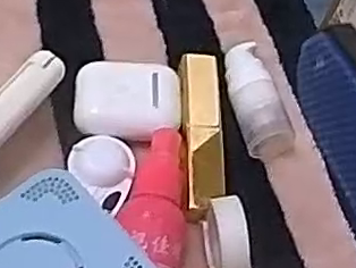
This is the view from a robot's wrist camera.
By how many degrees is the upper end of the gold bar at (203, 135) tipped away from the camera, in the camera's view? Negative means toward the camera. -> 30
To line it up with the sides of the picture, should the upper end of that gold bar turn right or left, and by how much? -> turn it right by 5°
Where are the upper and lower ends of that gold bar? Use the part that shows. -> (195, 52) and (209, 218)
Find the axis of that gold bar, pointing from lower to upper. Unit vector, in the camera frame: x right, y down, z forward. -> (-0.07, -0.86, 0.50)
